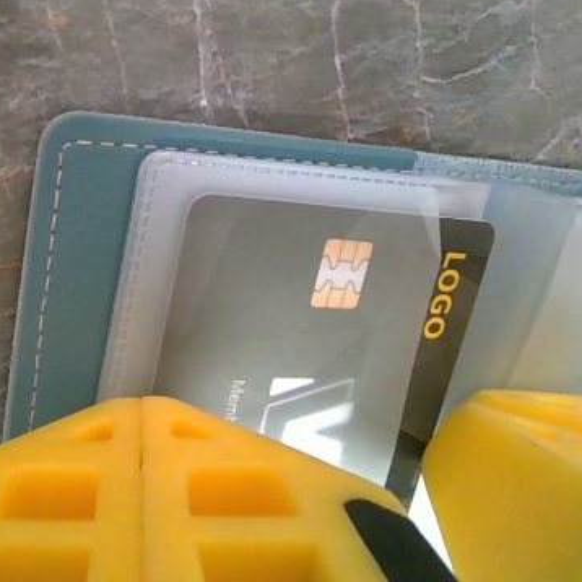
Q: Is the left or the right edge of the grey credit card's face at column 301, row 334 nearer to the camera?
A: left
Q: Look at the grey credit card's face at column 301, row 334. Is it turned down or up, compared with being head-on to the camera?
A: down
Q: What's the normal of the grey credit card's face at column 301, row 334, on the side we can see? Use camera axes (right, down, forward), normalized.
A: (0.46, 0.39, -0.80)
